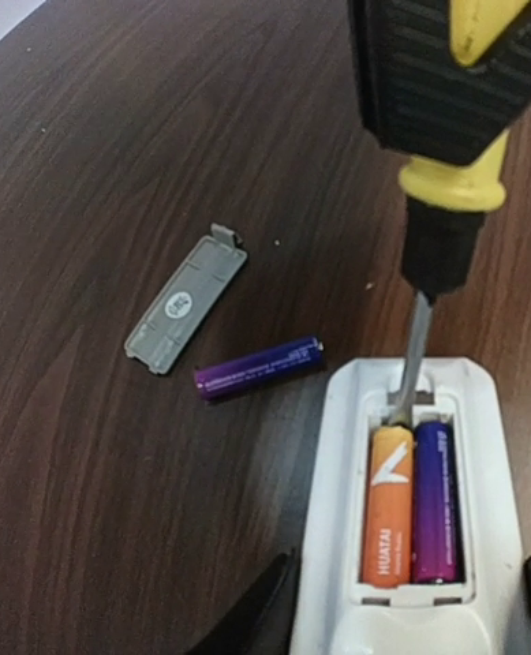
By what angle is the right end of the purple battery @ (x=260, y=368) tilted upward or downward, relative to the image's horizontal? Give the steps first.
Ends: right (x=323, y=348); left (x=196, y=388)
Result: up by 17 deg

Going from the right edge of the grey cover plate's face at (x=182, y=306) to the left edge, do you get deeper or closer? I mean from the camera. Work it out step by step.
Normal (right, down, forward): [-0.27, -0.44, -0.86]
Result: deeper

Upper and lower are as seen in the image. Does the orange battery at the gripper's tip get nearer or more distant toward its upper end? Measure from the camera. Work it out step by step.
Ends: upper (x=397, y=427); lower (x=381, y=587)
Axis, lower to upper (right, down, forward): [0.29, -0.63, 0.72]
Result: more distant

